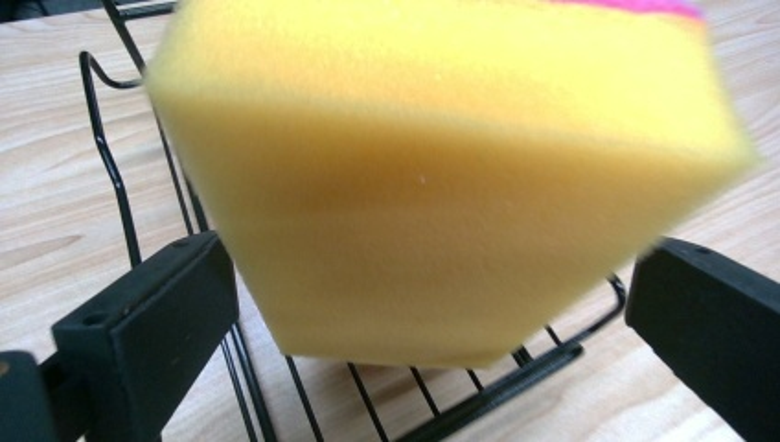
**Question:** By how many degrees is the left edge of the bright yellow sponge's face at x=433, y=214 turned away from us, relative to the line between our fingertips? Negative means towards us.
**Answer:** 2

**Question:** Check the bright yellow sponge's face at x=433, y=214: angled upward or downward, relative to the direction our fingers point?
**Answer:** Down.

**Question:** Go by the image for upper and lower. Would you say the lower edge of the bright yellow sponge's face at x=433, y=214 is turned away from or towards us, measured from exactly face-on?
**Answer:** Away.

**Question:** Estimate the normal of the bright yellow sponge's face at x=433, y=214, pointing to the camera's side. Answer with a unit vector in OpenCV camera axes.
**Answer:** (-0.04, 0.84, -0.54)

